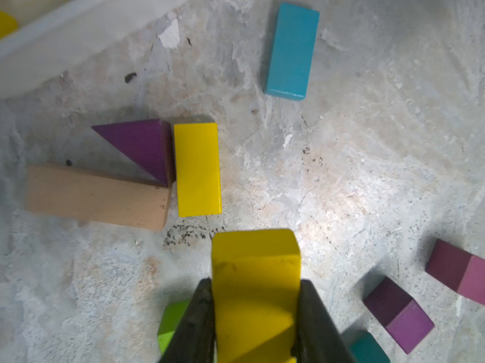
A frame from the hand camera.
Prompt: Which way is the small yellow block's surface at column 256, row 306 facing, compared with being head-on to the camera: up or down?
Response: Down.

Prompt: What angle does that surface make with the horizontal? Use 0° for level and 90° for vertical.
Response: 6°.

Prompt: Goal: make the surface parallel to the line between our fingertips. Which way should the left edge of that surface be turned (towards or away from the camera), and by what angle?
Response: Turn it 4° away from the camera.

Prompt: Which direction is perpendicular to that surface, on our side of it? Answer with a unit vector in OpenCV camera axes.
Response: [0.03, 0.28, -0.96]

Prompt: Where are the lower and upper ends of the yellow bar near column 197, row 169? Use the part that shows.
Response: column 200, row 216 and column 194, row 123

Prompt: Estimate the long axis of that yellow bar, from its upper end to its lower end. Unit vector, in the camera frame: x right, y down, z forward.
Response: [0.07, 0.98, 0.18]

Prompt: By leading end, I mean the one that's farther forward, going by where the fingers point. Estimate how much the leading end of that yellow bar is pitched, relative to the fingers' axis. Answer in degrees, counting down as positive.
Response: -66

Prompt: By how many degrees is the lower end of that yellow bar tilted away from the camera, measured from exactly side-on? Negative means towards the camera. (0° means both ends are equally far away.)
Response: 7

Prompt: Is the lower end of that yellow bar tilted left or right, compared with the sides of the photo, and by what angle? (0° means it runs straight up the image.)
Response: 4° right.

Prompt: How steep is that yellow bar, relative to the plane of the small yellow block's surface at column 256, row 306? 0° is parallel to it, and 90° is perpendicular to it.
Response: 6°.

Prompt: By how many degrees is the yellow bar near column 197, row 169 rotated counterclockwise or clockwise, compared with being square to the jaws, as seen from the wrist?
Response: 4° counterclockwise.

